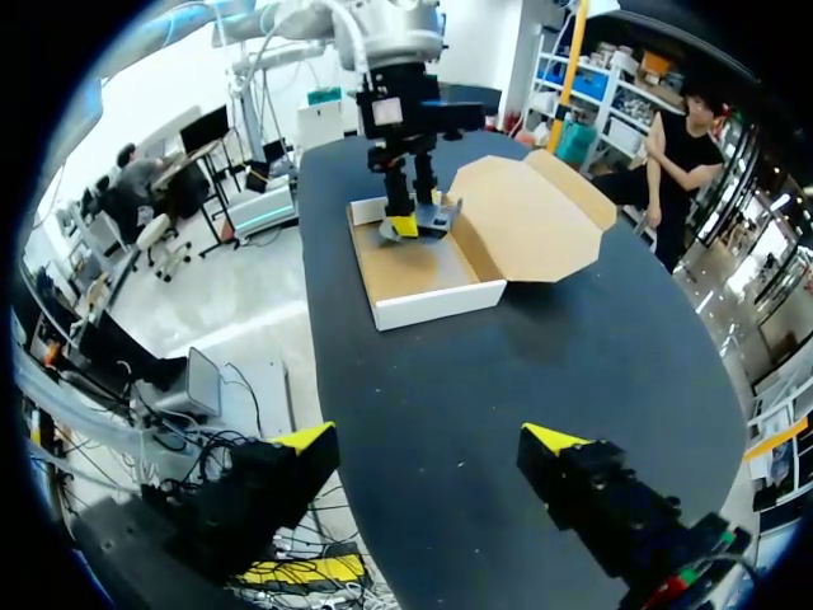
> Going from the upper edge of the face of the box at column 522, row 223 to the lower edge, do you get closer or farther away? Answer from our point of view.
closer
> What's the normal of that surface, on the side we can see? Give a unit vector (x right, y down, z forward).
[-0.43, -0.43, -0.79]
